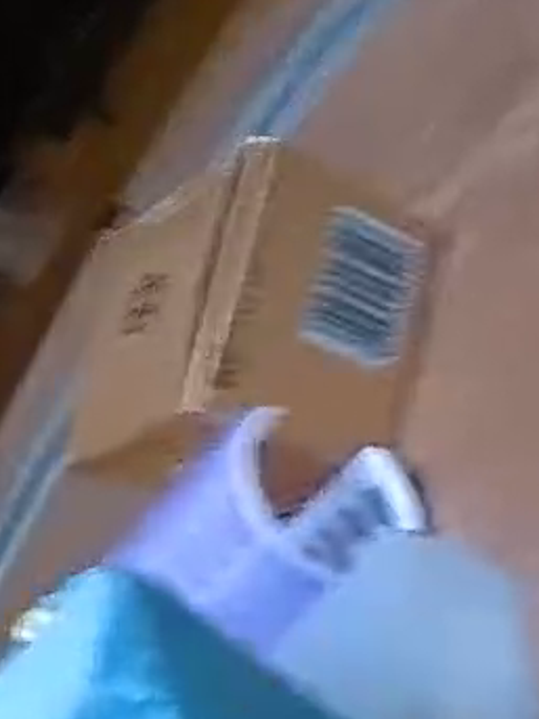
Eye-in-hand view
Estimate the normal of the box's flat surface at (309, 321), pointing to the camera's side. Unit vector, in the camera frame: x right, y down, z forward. (0.50, -0.20, -0.84)
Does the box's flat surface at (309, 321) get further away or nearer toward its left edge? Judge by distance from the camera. Nearer.
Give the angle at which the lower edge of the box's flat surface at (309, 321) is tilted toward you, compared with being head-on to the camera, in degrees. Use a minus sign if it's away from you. 15
